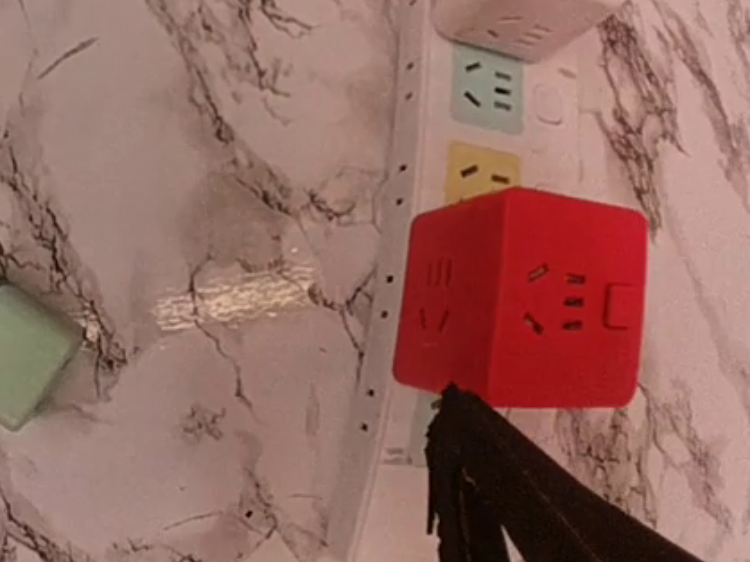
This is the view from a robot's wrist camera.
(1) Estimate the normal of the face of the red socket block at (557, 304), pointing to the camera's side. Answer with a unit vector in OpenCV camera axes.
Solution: (0.38, -0.02, -0.93)
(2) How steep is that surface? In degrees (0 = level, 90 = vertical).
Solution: 0 degrees
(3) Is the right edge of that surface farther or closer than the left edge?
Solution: farther
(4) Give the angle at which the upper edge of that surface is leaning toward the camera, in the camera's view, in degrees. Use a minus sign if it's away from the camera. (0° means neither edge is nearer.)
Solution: 0
